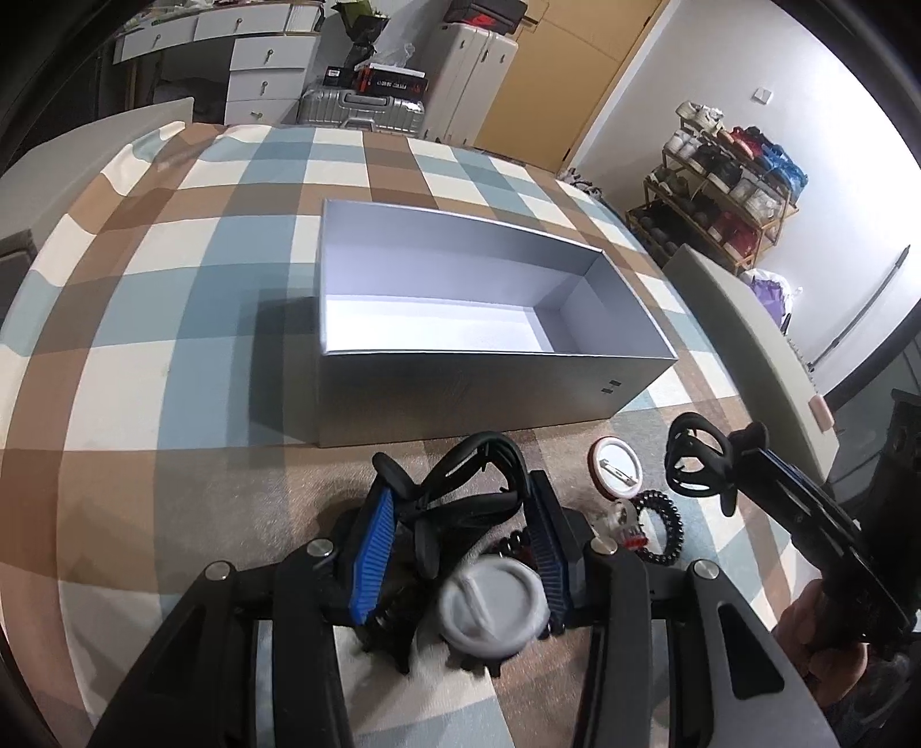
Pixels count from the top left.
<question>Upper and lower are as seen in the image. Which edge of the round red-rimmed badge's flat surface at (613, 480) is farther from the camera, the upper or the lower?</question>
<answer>The upper edge</answer>
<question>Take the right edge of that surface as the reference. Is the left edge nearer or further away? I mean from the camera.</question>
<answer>Nearer</answer>
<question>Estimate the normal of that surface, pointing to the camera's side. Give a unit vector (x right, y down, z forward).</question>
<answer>x=0.36, y=-0.56, z=-0.75</answer>
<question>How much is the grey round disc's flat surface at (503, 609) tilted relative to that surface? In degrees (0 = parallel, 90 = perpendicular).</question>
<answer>29 degrees</answer>
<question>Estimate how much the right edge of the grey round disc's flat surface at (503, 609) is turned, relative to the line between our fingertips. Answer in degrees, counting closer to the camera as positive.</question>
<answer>3</answer>
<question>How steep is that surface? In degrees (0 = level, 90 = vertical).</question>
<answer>27 degrees</answer>
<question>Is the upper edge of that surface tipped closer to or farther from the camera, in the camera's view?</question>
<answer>Farther from the camera</answer>
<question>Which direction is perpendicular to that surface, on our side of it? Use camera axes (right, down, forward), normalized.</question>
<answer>x=-0.04, y=-0.81, z=-0.58</answer>
